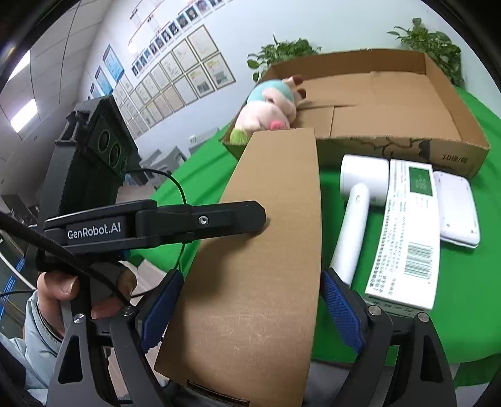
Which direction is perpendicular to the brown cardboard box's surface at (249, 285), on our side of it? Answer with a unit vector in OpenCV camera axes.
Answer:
x=-0.16, y=-0.70, z=-0.70
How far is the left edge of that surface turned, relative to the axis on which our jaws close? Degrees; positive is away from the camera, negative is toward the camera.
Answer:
10
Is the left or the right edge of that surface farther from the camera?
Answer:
The left edge.
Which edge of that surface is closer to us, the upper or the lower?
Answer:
The lower edge.
